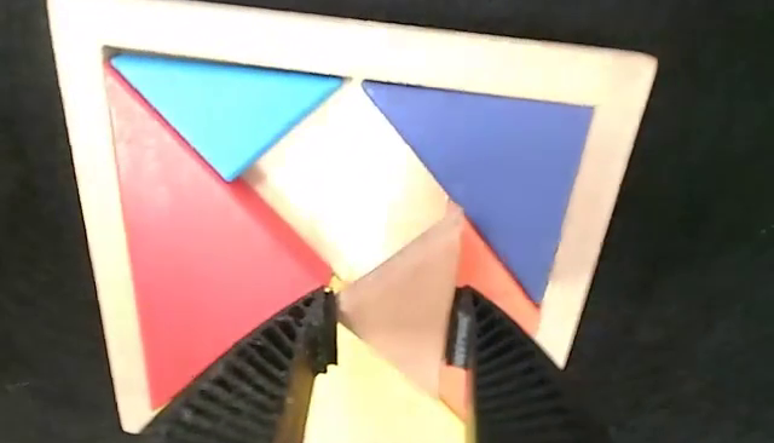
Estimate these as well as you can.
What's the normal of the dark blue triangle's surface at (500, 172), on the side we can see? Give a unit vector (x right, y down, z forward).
(-0.07, 0.40, -0.91)

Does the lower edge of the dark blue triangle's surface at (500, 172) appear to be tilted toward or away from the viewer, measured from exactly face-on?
away from the viewer

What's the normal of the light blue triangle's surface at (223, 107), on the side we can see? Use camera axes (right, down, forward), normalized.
(0.01, 0.40, -0.91)

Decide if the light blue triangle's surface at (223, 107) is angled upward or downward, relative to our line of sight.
downward

